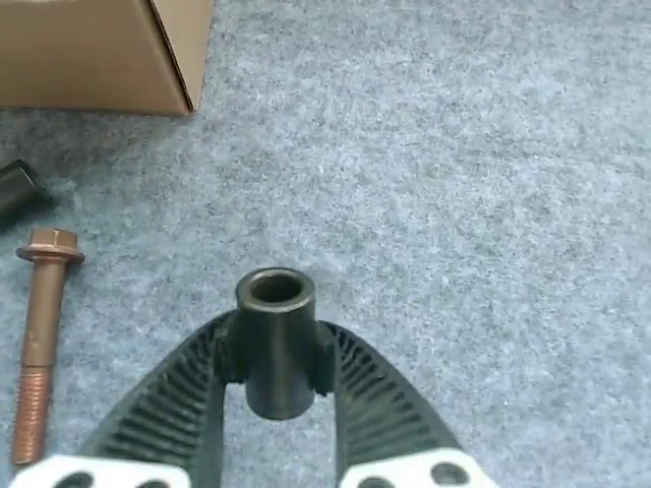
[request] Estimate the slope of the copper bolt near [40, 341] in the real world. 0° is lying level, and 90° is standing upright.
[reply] 3 deg
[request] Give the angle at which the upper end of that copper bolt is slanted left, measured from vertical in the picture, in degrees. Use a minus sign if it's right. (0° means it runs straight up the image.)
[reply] -7
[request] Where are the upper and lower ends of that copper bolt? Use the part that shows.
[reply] [55, 228] and [25, 465]
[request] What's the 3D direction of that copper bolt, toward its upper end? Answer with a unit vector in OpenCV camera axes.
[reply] x=-0.03, y=-0.96, z=0.26
